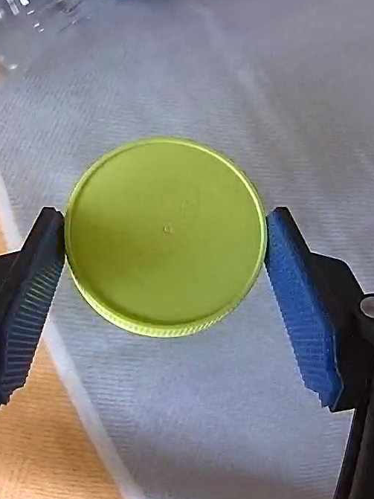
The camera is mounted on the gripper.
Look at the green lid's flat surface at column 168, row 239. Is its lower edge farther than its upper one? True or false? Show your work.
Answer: Normal (right, down, forward): [0.12, -0.21, -0.97]
Result: False
